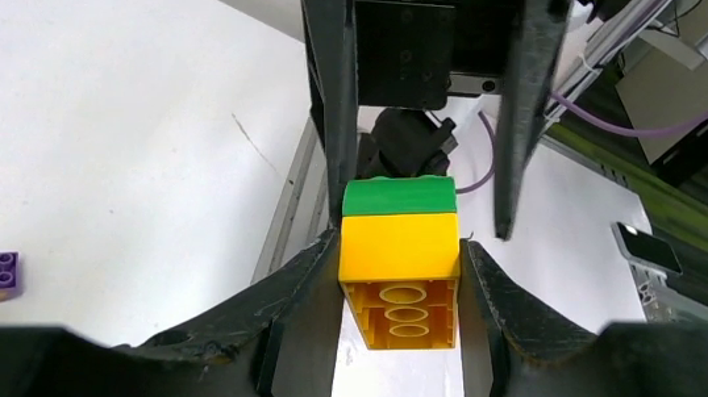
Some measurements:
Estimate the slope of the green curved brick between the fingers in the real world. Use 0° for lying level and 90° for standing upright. 33°
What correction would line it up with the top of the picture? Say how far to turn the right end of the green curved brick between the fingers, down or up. turn it down by 2°
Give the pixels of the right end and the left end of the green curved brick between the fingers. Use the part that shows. (455, 195) and (343, 198)
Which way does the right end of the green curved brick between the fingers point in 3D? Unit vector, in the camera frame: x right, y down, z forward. x=0.99, y=-0.03, z=-0.17
